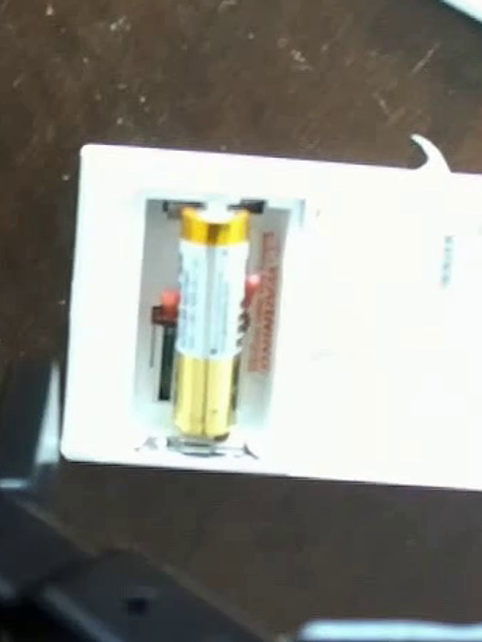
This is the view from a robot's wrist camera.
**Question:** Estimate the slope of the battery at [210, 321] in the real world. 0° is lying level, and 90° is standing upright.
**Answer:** 12°.

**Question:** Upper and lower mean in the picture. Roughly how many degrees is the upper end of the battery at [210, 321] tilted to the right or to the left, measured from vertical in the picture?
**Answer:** Right by 2°.

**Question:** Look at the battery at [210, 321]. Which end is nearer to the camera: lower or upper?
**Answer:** Upper.

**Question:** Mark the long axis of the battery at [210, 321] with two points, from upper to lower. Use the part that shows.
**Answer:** [214, 203] and [206, 441]

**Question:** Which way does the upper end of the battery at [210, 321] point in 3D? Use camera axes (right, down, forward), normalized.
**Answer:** (0.04, -0.95, -0.32)

